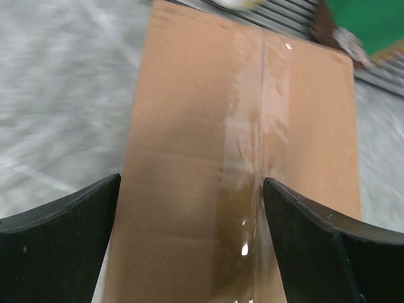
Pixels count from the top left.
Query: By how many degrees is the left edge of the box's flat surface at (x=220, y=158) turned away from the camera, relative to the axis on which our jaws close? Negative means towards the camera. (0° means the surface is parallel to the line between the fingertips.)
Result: -15
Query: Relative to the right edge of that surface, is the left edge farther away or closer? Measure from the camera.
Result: closer
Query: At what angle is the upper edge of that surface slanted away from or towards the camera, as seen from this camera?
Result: away by 13°
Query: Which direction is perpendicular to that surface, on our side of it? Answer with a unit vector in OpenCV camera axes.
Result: x=0.25, y=-0.23, z=-0.94
